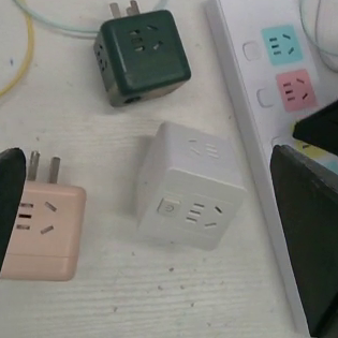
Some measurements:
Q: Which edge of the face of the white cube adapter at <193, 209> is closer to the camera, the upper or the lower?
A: upper
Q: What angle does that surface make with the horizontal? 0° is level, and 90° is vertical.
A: 40°
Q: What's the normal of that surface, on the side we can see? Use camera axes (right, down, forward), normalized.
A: [0.06, 0.58, -0.81]
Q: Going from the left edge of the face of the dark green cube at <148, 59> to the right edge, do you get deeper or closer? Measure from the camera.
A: deeper
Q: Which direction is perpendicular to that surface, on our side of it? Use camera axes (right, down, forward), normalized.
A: [0.31, -0.04, -0.95]
